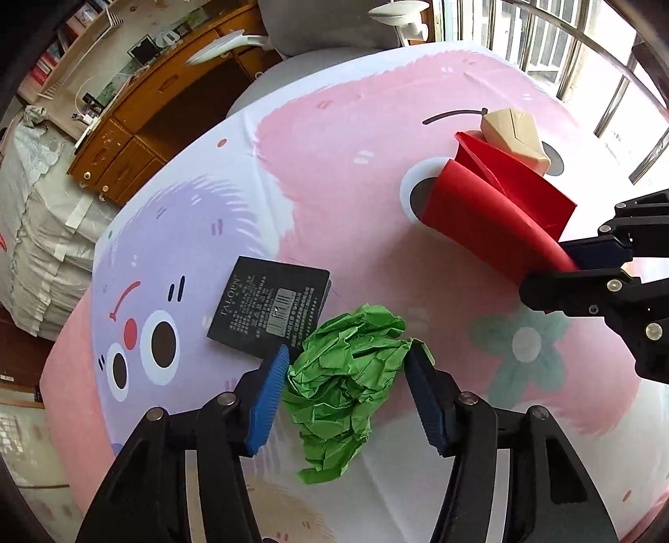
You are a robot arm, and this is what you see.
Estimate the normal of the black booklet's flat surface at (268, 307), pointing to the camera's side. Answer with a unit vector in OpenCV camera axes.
[-0.26, -0.31, -0.91]
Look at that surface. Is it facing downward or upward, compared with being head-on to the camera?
upward
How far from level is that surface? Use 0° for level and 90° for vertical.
1 degree
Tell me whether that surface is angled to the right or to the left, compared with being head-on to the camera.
to the left
